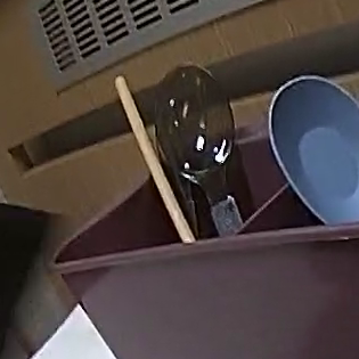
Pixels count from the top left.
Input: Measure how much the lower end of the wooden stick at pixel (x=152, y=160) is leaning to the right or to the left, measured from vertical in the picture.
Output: 23 degrees right
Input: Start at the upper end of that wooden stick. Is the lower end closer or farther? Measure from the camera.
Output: Closer
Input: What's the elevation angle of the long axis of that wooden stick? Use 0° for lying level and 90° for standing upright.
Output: 43 degrees
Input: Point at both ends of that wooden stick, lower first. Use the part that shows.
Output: (x=190, y=244) and (x=118, y=76)
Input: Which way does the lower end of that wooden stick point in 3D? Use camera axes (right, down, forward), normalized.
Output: x=0.39, y=0.74, z=-0.55
